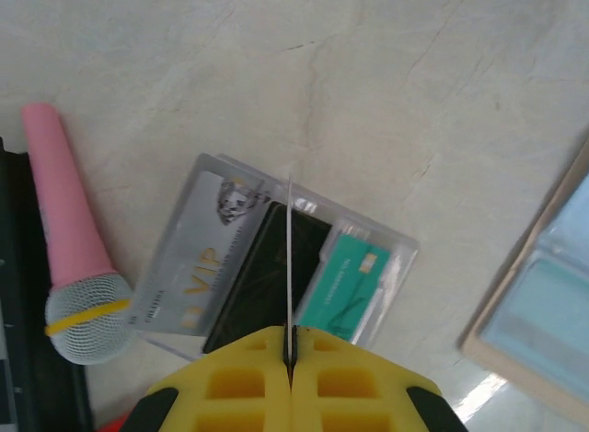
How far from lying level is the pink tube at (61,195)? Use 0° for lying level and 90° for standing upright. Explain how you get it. Ends: upper (39,103); lower (82,281)
Axis, lower to upper (right, down, forward): [-0.37, -0.90, 0.22]
Up: [-0.15, -0.01, -0.99]
Result: 9°
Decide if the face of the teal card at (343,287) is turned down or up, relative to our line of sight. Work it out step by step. Normal (right, down, forward): [0.48, 0.29, -0.83]
Result: down
